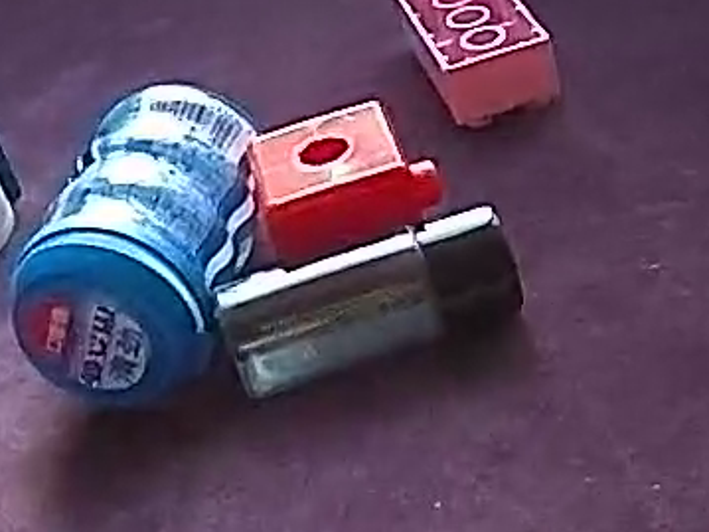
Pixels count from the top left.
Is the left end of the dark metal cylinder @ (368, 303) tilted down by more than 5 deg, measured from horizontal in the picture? Yes
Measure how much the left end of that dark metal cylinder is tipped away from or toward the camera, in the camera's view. 2 deg toward
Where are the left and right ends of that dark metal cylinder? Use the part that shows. (222, 352) and (514, 256)
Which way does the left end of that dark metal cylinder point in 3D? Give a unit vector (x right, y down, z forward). [-0.95, 0.31, -0.03]
